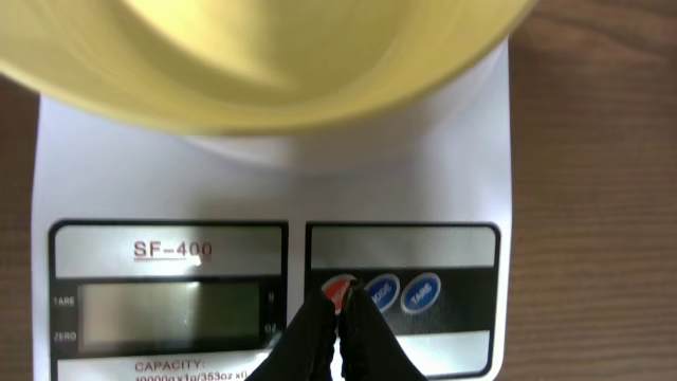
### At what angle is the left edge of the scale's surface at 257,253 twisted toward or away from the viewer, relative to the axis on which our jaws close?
9° toward

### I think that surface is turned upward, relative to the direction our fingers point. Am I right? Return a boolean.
True

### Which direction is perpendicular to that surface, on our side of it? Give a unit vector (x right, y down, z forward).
(0.15, 0.03, -0.99)

